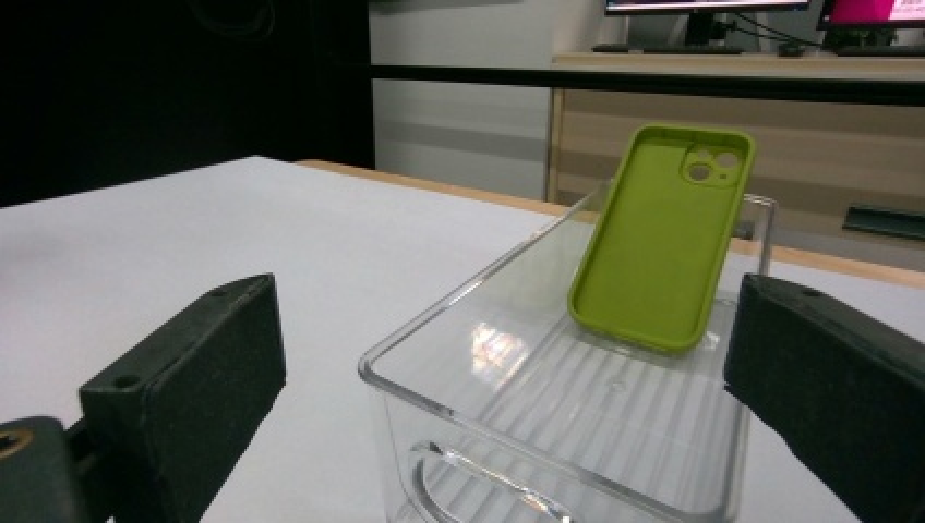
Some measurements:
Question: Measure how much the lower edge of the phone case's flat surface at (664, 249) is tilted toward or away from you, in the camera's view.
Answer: 31° toward me

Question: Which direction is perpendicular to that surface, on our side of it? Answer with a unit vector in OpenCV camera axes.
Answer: [-0.31, -0.49, -0.82]

